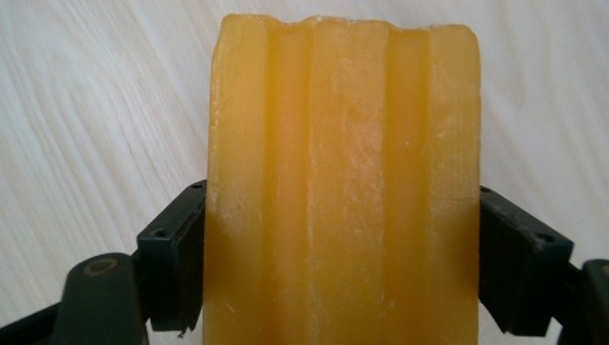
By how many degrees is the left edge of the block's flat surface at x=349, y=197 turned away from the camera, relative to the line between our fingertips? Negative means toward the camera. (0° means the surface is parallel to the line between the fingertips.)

1

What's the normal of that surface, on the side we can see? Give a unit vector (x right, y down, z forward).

[-0.01, -0.08, -1.00]

